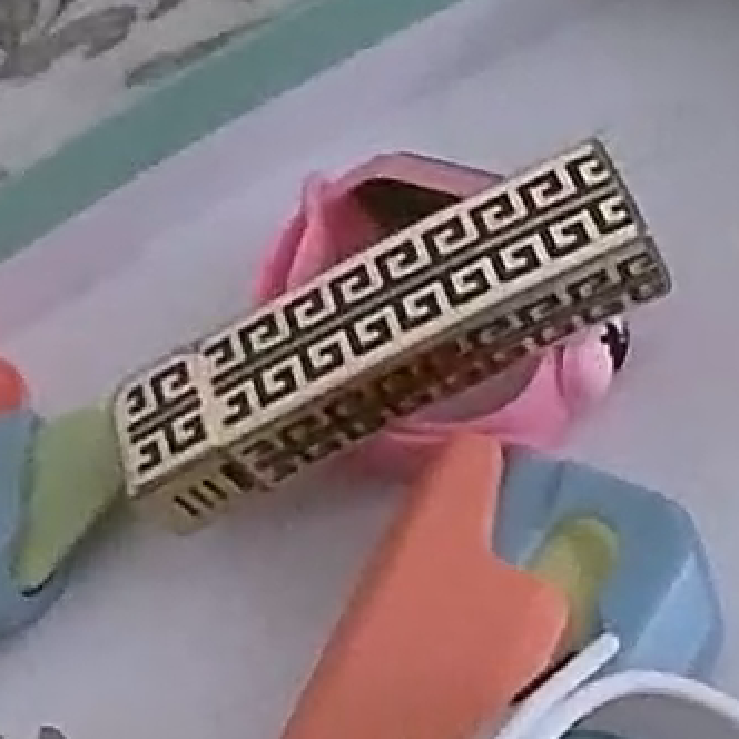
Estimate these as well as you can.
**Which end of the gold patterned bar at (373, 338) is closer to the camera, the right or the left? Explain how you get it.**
Ends: right (637, 208); left (115, 482)
Axis, left to right (right, down, forward): (0.87, -0.46, -0.17)
Result: right

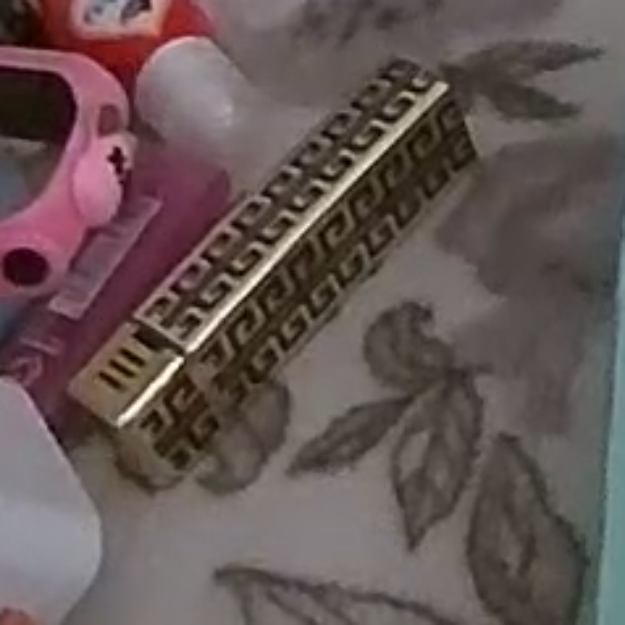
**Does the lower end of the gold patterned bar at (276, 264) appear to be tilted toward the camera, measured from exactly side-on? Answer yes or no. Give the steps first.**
Ends: lower (105, 452); upper (456, 83)
Axis, upper to lower (right, down, forward): (-0.66, 0.70, -0.27)
Result: yes

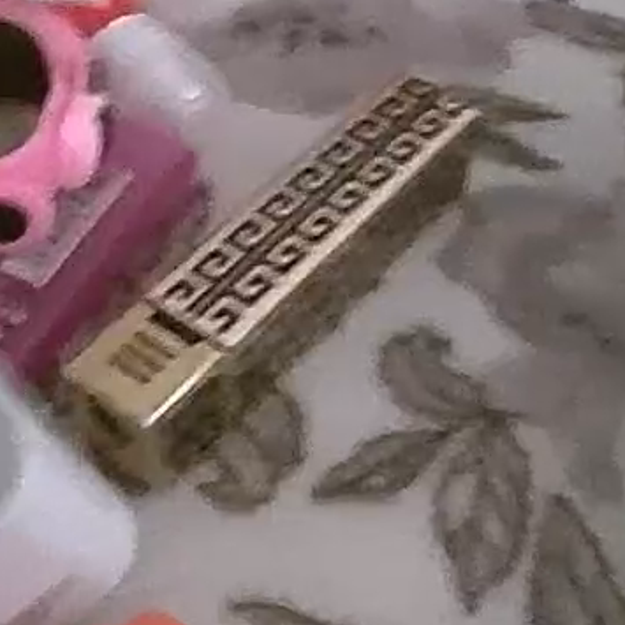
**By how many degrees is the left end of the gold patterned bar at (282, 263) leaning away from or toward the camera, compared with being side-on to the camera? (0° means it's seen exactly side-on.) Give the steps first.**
Ends: left (98, 438); right (468, 96)
Axis, right to left (right, down, forward): (-0.62, 0.61, -0.50)
Result: 33° toward

